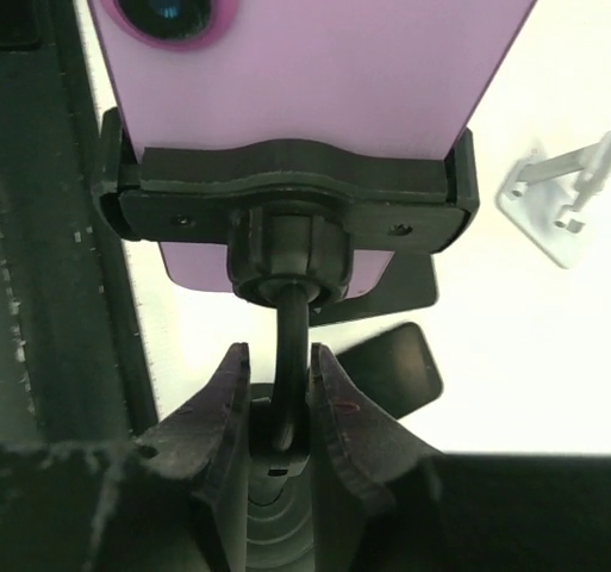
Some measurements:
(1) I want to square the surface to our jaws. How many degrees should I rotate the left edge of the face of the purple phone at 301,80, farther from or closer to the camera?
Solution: 0°
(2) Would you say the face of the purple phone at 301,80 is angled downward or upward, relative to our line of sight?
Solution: down
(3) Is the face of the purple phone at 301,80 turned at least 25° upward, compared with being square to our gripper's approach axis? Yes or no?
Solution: no
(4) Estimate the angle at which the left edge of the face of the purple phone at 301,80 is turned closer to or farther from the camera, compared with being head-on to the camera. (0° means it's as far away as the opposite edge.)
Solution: closer by 1°
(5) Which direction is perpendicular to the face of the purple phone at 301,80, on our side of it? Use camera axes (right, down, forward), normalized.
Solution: (0.01, 0.91, -0.40)
